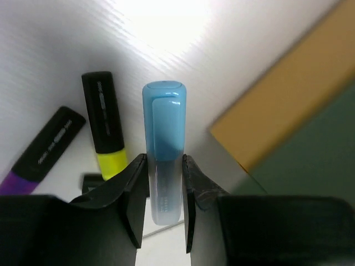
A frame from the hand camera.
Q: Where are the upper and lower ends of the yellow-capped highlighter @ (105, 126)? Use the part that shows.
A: (96, 72) and (115, 178)
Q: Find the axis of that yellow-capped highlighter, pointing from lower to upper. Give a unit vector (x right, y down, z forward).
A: [-0.01, -0.89, -0.46]
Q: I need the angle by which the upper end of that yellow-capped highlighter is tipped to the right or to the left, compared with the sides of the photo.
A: Left by 10 degrees
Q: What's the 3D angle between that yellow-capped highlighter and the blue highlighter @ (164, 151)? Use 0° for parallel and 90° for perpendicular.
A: 7 degrees
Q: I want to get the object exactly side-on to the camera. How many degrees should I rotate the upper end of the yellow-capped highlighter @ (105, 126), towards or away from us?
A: Turn it away from us by 26 degrees
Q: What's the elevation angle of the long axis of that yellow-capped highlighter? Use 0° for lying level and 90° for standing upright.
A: 3 degrees
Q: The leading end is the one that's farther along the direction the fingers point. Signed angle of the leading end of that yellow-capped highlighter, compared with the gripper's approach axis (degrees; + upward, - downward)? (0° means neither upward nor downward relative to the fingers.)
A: 67
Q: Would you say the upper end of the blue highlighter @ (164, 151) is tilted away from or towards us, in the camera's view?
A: Towards
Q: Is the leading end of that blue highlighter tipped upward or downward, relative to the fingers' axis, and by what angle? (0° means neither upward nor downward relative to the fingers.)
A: Up by 74 degrees
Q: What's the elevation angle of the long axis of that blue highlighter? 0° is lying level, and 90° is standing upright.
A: 4 degrees
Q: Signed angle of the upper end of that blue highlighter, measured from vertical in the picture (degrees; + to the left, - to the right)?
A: 1
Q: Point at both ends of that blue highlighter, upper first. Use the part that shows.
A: (163, 81) and (166, 224)
